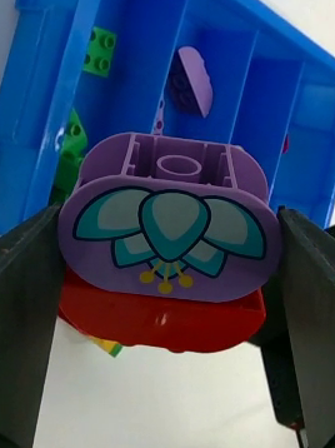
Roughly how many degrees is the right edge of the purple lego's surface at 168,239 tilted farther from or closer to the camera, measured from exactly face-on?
4 degrees closer

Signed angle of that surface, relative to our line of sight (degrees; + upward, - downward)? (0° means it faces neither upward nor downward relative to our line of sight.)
-33

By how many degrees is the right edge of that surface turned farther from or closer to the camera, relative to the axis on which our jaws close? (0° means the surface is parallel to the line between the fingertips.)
1 degree closer

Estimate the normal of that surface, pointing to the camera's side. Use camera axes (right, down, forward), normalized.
(-0.06, 0.52, -0.85)

